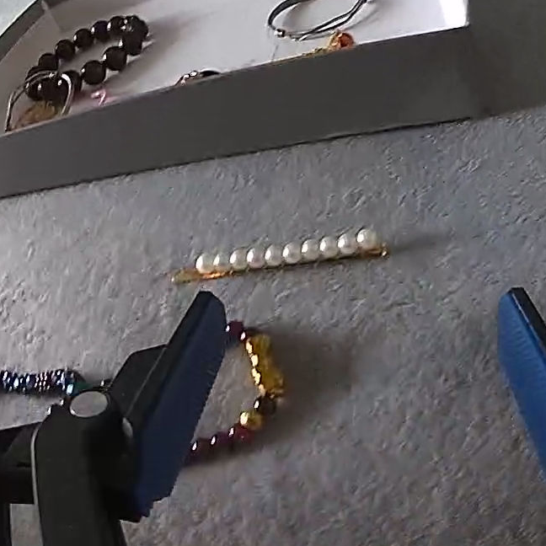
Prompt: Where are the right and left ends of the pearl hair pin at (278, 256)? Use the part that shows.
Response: (386, 240) and (171, 269)

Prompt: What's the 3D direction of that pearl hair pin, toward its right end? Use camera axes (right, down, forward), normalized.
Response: [0.94, -0.13, -0.31]

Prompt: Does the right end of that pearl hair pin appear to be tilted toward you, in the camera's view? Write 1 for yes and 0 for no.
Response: 1

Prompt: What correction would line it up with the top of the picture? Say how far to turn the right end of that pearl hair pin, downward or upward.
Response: turn it down by 8 degrees

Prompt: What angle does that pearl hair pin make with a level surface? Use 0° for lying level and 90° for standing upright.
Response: 0 degrees

